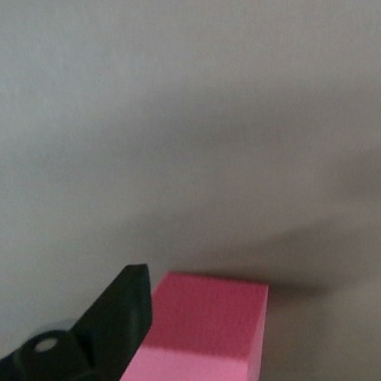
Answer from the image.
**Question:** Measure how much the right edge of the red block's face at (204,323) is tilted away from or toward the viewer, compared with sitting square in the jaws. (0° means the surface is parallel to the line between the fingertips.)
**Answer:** 6° away

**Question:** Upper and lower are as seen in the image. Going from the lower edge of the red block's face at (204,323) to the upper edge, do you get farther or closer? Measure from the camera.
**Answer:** Farther

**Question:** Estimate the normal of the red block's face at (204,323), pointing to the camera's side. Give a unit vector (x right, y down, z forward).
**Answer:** (0.01, -0.92, -0.39)

